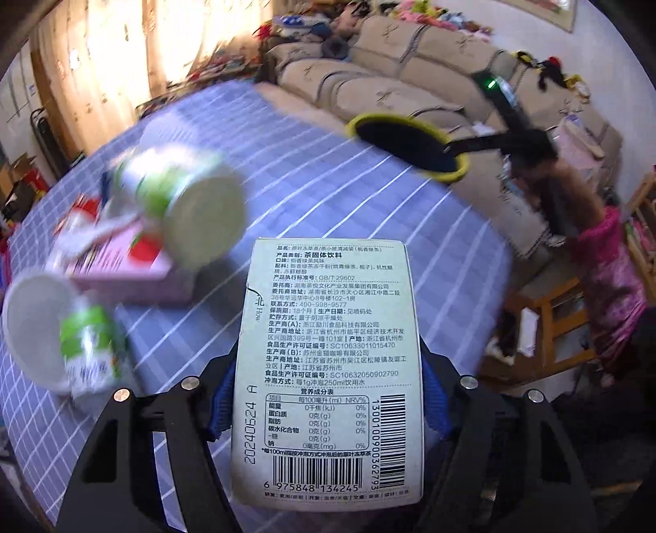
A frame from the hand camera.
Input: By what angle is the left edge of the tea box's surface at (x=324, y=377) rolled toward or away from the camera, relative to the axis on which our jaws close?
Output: 1 degree away
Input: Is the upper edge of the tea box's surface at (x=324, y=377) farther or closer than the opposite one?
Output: Farther
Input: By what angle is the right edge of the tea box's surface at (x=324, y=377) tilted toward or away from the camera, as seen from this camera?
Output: 0 degrees
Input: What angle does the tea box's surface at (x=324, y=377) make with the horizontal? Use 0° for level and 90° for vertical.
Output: 4 degrees
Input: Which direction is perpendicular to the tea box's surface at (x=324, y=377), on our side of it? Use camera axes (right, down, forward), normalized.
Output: [0.01, -0.57, -0.82]
